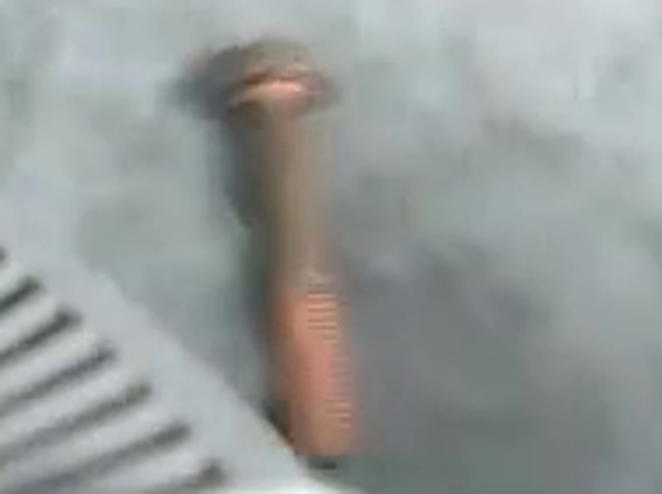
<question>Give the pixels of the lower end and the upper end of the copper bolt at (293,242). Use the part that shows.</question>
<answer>(319,457) and (269,42)</answer>
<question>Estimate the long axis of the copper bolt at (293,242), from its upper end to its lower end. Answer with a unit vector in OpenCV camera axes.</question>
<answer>[0.08, 0.87, -0.48]</answer>
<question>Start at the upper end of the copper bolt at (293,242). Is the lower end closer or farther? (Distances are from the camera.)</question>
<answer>closer</answer>
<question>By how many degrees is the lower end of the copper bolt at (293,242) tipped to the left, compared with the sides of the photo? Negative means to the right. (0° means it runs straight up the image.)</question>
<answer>-7</answer>
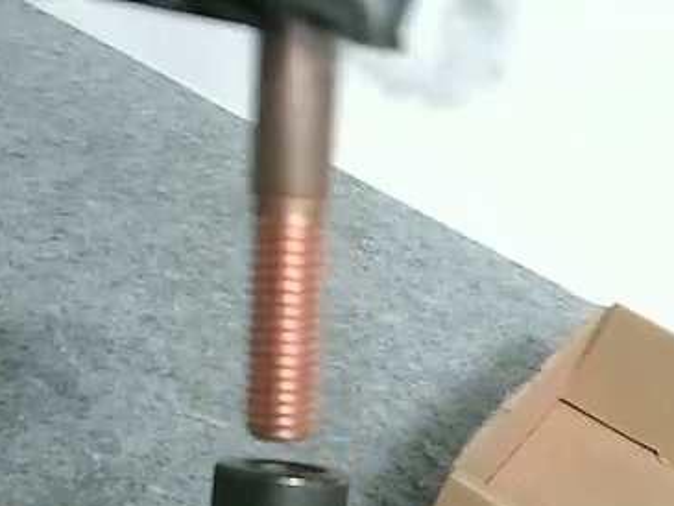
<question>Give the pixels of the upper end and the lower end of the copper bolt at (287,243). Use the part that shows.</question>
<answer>(299,20) and (276,440)</answer>
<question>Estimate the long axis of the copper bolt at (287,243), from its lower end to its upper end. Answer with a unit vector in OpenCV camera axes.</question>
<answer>[0.07, -1.00, -0.07]</answer>
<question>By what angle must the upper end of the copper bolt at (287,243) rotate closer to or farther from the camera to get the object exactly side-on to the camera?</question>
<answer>turn it 4 degrees farther from the camera</answer>
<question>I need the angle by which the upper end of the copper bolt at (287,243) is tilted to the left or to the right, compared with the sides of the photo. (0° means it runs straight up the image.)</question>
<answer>3 degrees right</answer>
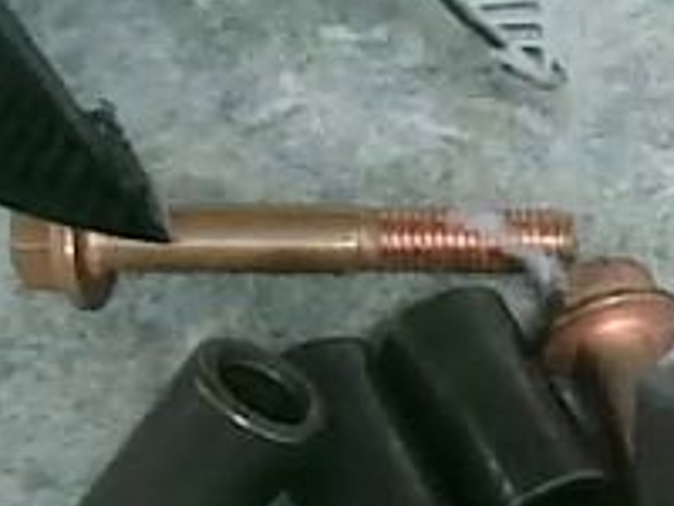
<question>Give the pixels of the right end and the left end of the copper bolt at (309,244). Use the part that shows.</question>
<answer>(575,235) and (11,255)</answer>
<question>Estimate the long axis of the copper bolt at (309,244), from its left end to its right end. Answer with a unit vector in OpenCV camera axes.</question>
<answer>[0.99, -0.05, -0.13]</answer>
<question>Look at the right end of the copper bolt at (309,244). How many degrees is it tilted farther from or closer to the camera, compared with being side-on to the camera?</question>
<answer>9 degrees closer</answer>
